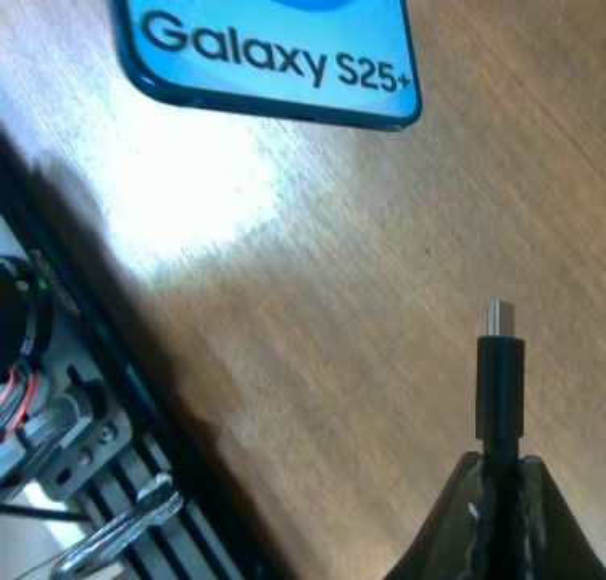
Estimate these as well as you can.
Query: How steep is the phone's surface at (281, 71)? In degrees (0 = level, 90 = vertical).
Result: 58 degrees.
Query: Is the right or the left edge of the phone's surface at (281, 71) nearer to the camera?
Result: The left edge.
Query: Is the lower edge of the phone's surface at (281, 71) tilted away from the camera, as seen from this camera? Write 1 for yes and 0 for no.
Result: 0
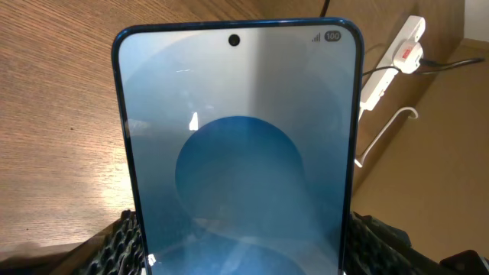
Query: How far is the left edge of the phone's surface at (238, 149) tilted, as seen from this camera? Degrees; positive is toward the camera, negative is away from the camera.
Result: -3
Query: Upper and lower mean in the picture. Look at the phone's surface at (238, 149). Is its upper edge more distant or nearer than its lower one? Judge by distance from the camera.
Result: Nearer.
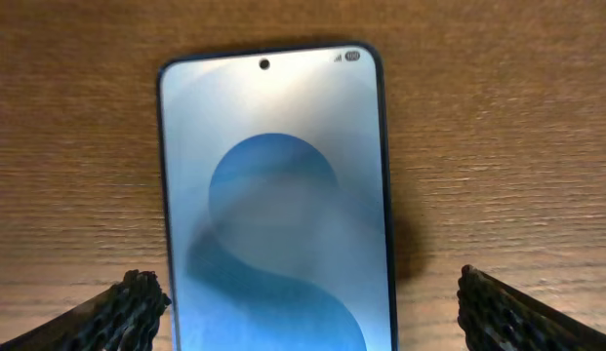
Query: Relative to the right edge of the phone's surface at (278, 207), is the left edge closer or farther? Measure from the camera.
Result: Farther.
